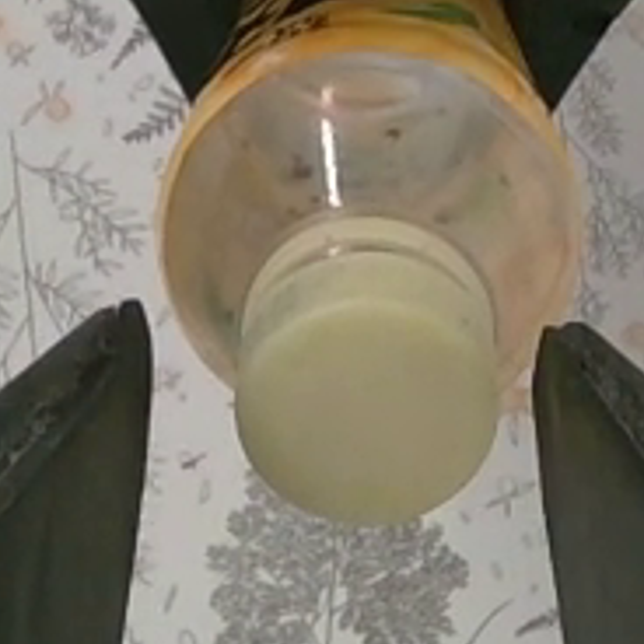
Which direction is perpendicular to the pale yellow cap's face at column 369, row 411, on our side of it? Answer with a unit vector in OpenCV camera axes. x=0.05, y=0.41, z=-0.91
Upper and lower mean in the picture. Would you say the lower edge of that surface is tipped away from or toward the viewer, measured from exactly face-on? away from the viewer
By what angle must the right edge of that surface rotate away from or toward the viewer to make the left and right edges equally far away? turn it 5 degrees toward the viewer
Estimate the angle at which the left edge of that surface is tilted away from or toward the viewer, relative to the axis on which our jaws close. 5 degrees toward the viewer
